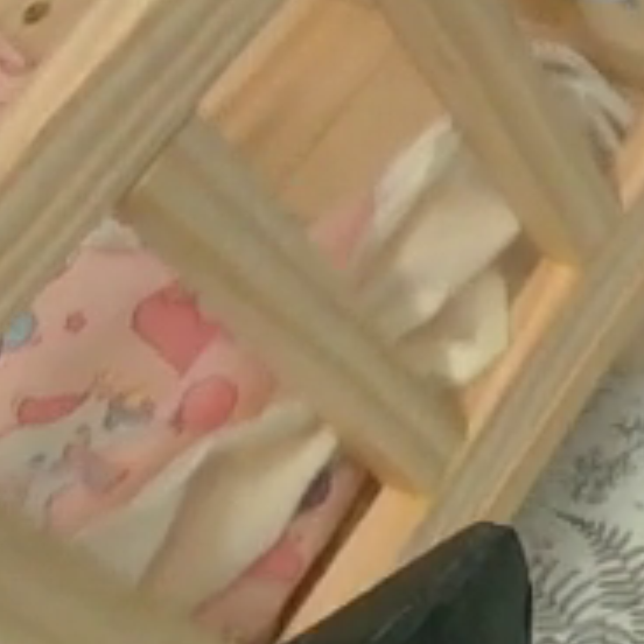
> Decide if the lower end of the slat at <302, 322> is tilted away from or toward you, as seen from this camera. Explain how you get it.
Ends: lower <448, 476>; upper <147, 157>
Axis, upper to lower (right, down, forward): [0.46, 0.52, 0.72]
Result: away
